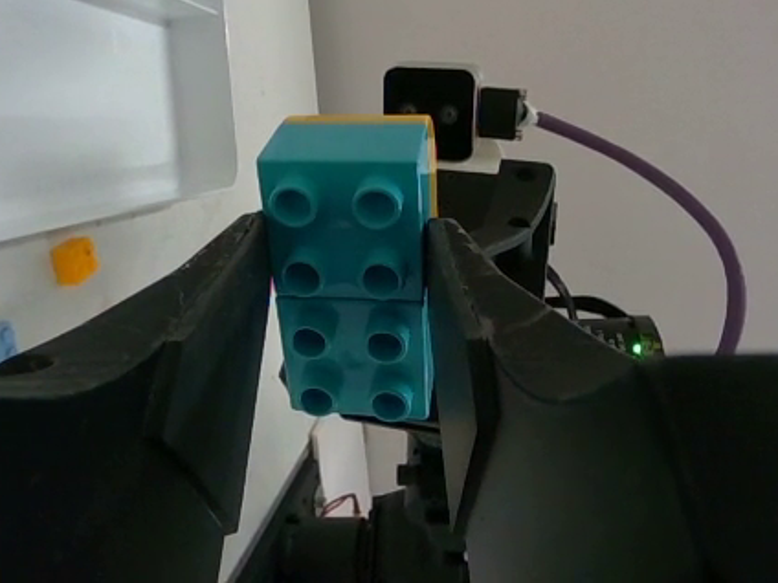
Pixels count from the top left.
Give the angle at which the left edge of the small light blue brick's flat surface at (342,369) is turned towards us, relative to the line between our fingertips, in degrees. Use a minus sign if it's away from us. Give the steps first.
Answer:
Normal (right, down, forward): x=-0.08, y=0.56, z=-0.83
Line between the fingertips: x=1.00, y=-0.01, z=0.00
Result: -5
